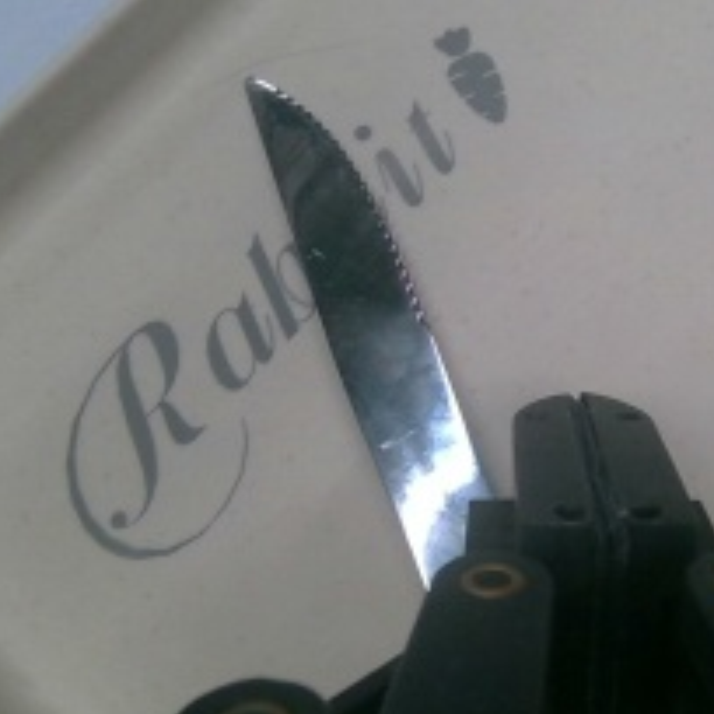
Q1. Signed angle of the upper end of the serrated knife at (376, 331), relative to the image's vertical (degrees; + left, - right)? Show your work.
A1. Ends: upper (277, 70); lower (466, 566)
Result: 21

